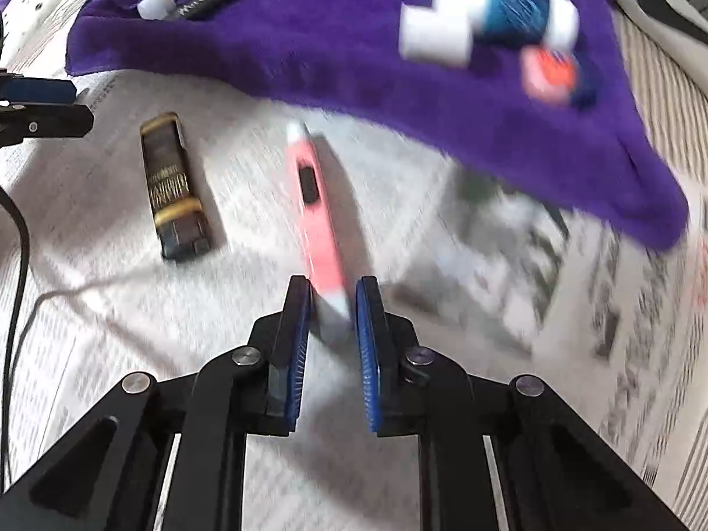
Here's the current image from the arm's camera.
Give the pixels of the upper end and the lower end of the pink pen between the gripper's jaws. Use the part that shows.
(295, 122) and (341, 340)
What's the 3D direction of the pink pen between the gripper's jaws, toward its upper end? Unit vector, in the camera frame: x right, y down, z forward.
[-0.23, -0.94, 0.27]
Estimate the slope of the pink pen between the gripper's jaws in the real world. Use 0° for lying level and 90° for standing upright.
2 degrees
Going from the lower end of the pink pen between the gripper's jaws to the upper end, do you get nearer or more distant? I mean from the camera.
more distant
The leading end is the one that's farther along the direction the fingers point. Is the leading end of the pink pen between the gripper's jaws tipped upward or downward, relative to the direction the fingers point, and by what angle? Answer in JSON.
{"direction": "up", "degrees": 47}
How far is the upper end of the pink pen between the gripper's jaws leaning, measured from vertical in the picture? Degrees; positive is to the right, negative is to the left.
-12
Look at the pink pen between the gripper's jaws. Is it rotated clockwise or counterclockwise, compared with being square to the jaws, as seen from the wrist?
CCW
